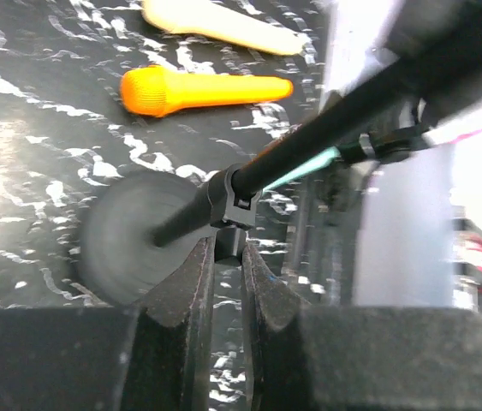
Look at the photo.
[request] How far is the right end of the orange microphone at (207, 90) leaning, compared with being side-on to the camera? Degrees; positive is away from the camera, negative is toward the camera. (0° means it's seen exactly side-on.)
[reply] 46
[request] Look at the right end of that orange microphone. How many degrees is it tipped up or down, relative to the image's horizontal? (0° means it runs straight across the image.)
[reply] Up by 1 deg.
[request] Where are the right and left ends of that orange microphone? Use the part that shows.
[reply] (292, 90) and (120, 92)
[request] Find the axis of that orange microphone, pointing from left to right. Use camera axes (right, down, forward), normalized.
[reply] (0.67, -0.24, 0.71)
